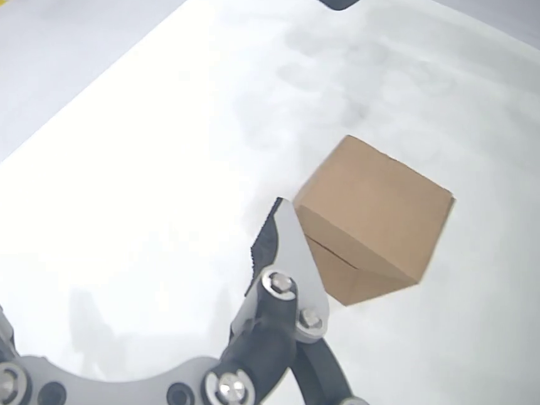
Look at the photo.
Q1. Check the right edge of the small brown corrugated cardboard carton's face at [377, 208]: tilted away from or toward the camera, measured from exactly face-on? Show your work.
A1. Normal (right, down, forward): x=0.32, y=-0.48, z=-0.82
Result: Away from the camera.

